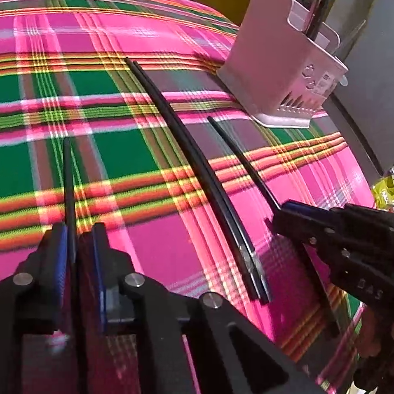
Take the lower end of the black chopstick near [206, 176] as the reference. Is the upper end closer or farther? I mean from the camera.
farther

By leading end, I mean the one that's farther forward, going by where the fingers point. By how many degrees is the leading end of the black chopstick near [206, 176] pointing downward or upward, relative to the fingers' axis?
up by 42°

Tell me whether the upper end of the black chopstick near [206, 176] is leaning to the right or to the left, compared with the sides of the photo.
left

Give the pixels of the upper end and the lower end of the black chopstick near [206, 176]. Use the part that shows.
[127, 56] and [264, 304]

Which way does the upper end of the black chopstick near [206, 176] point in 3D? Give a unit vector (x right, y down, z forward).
(-0.46, -0.86, 0.24)

